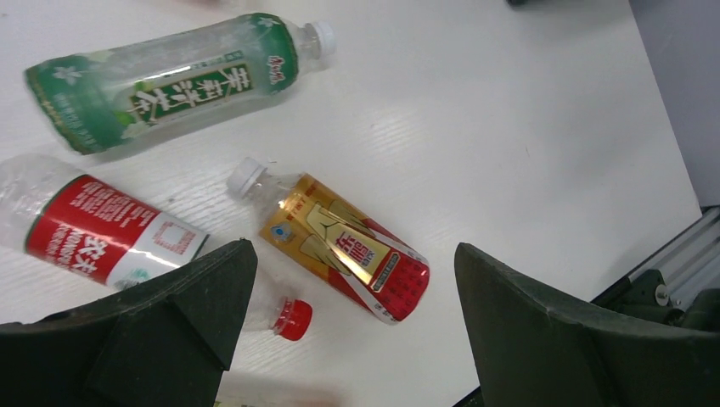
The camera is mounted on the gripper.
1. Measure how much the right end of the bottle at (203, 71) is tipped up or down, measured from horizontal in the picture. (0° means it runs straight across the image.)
16 degrees up
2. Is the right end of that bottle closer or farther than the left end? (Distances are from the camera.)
farther
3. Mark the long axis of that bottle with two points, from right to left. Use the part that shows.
(333, 34) and (47, 116)
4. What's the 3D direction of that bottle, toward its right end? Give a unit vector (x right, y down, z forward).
(0.83, -0.42, 0.37)
